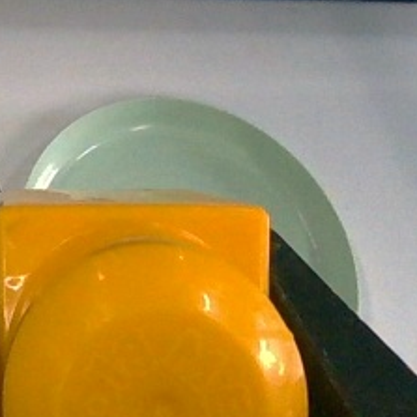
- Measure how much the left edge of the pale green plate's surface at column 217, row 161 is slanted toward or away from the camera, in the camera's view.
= 21 deg toward the camera
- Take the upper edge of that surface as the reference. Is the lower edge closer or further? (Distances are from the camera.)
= Closer
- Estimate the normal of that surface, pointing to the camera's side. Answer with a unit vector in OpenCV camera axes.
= (0.32, -0.35, -0.88)
